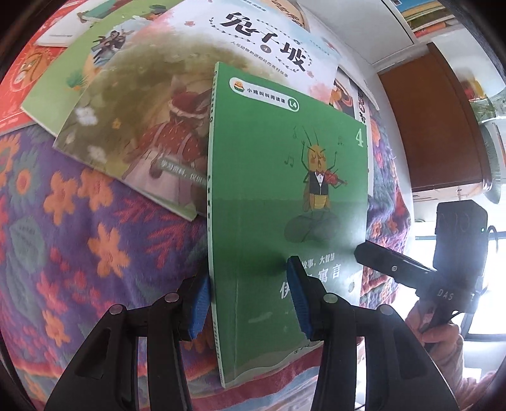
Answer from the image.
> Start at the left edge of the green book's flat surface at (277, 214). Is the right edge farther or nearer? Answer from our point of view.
farther
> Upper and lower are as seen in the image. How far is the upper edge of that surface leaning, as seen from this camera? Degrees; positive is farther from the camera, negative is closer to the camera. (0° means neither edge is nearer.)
-3
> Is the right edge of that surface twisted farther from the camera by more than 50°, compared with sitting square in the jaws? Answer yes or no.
no
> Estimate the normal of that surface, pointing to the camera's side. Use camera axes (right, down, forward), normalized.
x=0.49, y=0.00, z=-0.87
